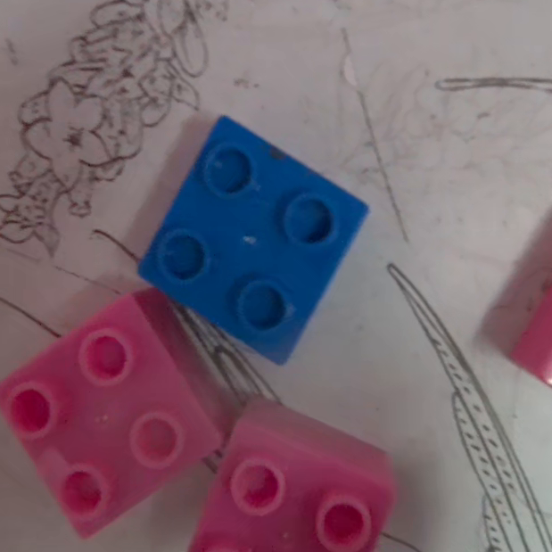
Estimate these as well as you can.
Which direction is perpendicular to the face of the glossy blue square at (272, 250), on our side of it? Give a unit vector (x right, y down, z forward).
(-0.10, 0.04, -0.99)
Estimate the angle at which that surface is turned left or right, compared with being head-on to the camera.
left by 6 degrees
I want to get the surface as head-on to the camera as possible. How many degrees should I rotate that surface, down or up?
0 degrees
